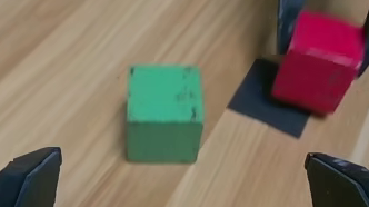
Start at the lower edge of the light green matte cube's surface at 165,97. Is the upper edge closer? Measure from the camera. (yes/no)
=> no
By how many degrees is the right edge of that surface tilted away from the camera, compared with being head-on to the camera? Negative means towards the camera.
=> 3
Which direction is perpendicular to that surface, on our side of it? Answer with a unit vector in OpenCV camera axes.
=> [0.07, -0.64, -0.76]
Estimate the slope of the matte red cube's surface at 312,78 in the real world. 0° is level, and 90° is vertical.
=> 90 deg
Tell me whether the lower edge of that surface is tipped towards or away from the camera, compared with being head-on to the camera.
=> away
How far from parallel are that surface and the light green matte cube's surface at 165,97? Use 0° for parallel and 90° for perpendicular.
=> 89 deg
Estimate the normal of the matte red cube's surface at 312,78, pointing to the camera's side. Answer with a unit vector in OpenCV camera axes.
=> [-0.37, 0.68, -0.64]
